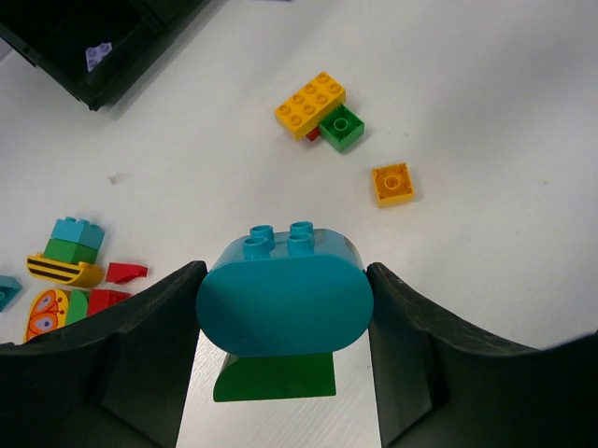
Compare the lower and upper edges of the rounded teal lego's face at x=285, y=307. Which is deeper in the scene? the lower edge
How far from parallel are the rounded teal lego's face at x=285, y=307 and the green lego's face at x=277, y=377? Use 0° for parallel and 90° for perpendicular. 12 deg
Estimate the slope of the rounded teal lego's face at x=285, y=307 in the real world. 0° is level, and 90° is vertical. 30 deg
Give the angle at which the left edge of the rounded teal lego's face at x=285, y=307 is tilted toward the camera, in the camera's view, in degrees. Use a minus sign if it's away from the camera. -4
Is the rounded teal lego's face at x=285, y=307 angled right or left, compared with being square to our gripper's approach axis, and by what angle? 3 deg left
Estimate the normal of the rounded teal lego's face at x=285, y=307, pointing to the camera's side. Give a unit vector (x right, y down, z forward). x=-0.03, y=0.21, z=-0.98
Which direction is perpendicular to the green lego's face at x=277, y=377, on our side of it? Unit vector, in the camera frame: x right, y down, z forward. x=-0.10, y=0.02, z=-1.00
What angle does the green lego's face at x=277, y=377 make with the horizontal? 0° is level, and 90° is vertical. 18 deg
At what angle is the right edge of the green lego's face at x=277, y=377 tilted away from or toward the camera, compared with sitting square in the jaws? 6 deg toward the camera
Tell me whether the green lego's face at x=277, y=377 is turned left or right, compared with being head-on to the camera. left
